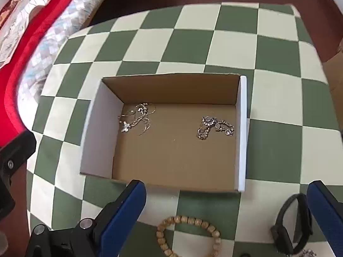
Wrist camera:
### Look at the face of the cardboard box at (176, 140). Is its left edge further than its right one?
yes

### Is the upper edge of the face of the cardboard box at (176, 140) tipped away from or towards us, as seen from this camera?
away

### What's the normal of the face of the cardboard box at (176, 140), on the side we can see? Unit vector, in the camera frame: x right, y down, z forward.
x=-0.25, y=-0.31, z=-0.92

